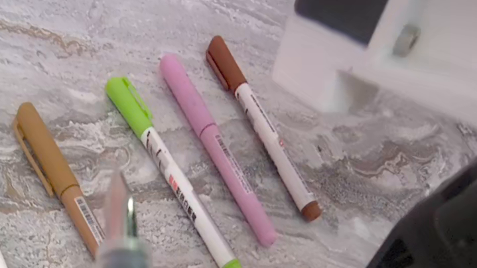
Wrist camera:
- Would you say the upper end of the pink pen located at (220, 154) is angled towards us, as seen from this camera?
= No
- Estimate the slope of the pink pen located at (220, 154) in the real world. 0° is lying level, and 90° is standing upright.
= 1 degree
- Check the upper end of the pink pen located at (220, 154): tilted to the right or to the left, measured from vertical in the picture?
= Left
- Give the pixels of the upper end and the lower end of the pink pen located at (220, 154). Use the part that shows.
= (163, 56) and (272, 243)
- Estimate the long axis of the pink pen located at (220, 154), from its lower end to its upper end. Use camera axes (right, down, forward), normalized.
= (-0.51, -0.71, 0.48)
